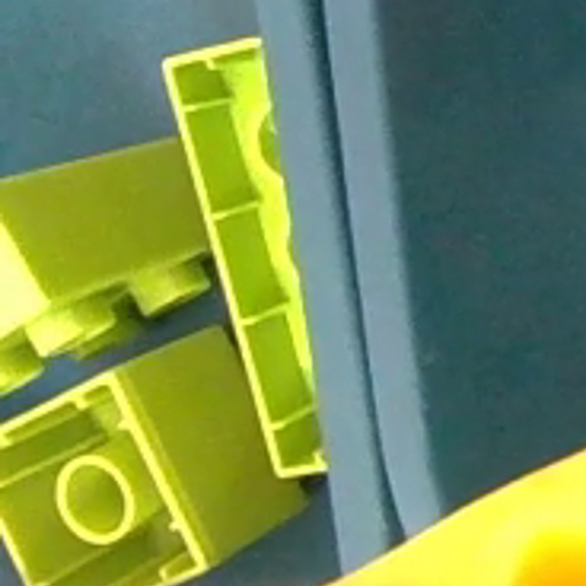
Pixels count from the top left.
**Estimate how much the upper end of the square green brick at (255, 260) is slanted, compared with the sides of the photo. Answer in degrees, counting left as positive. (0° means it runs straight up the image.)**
13

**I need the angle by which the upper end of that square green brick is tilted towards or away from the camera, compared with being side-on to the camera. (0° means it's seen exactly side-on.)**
towards the camera by 7°

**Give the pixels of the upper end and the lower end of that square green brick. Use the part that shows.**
(207, 47) and (304, 477)

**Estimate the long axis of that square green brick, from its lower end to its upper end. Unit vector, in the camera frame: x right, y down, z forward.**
x=-0.24, y=-0.96, z=-0.15

